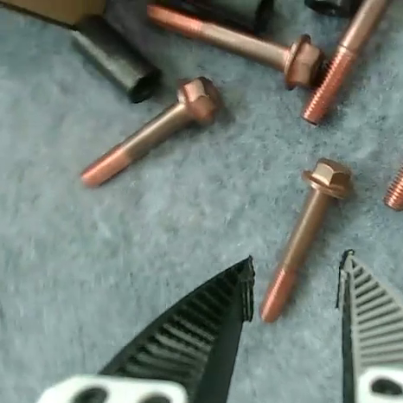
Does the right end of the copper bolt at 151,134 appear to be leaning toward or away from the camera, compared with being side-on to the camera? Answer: Toward the camera.
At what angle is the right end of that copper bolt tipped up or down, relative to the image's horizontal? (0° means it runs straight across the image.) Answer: 36° up.
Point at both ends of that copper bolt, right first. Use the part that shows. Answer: 215,87 and 84,183
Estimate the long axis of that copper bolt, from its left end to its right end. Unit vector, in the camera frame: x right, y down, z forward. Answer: (0.72, -0.44, -0.54)
